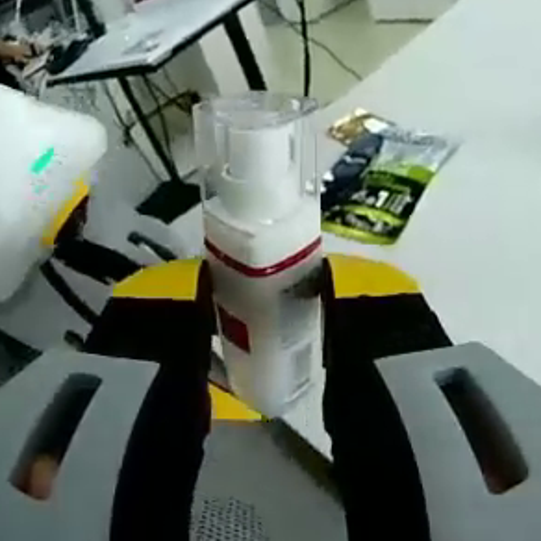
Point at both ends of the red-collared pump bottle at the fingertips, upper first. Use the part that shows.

(x=255, y=93) and (x=275, y=416)

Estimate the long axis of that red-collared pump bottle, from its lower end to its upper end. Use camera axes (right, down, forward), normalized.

[-0.04, -0.82, -0.58]

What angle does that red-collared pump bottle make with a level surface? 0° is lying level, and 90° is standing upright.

69 degrees.

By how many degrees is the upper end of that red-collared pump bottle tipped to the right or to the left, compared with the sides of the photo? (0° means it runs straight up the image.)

3 degrees left.

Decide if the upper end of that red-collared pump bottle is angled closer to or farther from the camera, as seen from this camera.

Closer.

